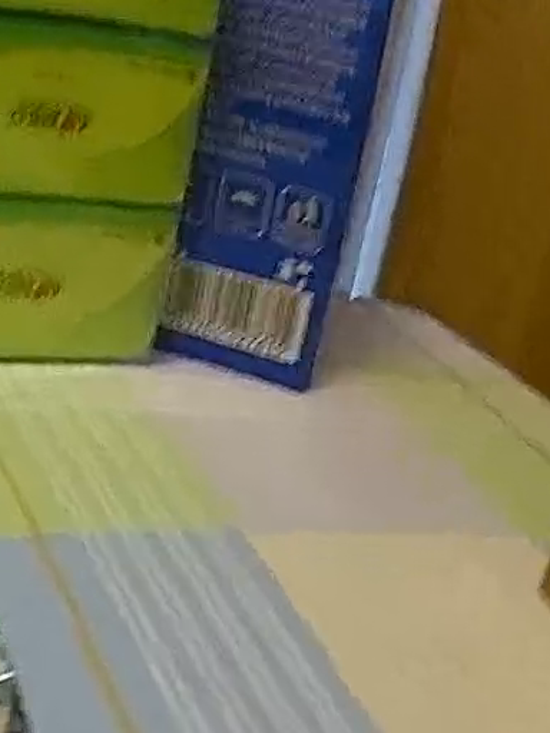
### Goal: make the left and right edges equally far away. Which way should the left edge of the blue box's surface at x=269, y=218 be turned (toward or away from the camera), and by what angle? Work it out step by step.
Normal (right, down, forward): (-0.16, 0.27, -0.95)
Result: Turn it toward the camera by 9 deg

